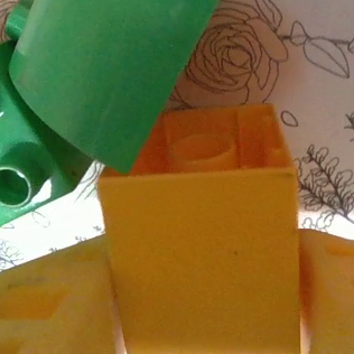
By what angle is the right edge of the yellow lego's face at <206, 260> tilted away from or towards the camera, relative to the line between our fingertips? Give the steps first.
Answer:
Normal (right, down, forward): (-0.11, 0.43, -0.90)
Line between the fingertips: (1.00, -0.01, -0.07)
Result: towards the camera by 3 deg
